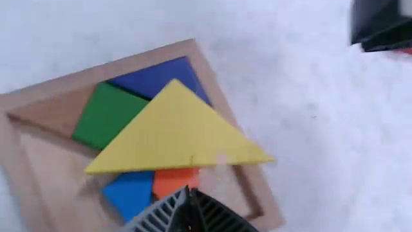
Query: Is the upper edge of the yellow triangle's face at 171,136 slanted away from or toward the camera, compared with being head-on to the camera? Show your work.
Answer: Normal (right, down, forward): (0.20, -0.27, -0.94)
Result: away
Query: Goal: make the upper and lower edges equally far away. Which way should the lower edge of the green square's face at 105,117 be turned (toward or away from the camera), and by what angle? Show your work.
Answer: Normal (right, down, forward): (0.14, -0.24, -0.96)
Result: turn it 13° away from the camera
